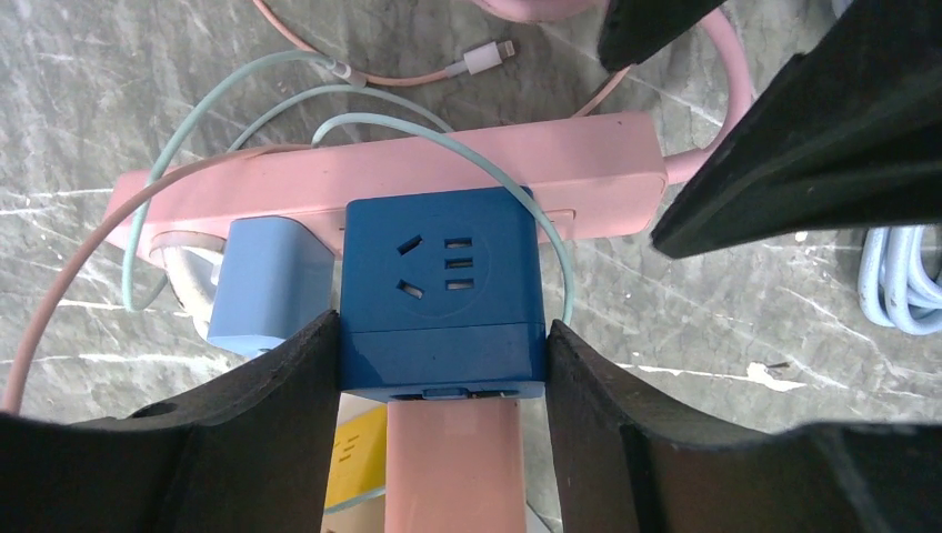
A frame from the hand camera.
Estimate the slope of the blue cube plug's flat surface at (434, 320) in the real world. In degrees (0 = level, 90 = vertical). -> 45 deg
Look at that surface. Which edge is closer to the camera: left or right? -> Right
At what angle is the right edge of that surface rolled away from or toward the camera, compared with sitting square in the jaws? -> Toward by 7 deg
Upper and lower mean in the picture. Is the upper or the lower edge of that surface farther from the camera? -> Upper
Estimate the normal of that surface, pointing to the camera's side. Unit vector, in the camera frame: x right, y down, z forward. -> (-0.12, -0.34, -0.93)
